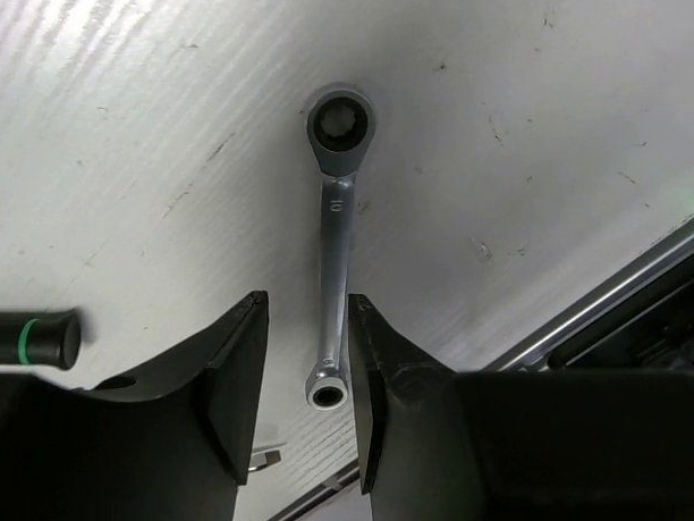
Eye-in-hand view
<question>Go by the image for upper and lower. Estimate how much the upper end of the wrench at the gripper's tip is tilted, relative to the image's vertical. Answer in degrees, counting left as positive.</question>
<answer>-2</answer>
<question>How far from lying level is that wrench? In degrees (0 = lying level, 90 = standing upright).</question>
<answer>2°</answer>
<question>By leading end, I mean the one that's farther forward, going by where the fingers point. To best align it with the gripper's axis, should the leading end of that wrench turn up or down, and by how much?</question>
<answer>turn it down by 70°</answer>
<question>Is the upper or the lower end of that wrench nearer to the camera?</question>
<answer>upper</answer>
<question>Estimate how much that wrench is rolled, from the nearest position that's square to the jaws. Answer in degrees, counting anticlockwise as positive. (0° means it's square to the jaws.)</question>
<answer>-2</answer>
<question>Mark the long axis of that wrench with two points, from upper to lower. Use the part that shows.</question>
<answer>(342, 84) and (328, 410)</answer>
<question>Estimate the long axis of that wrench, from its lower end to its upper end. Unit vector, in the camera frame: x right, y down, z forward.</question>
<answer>[0.05, -0.85, -0.52]</answer>
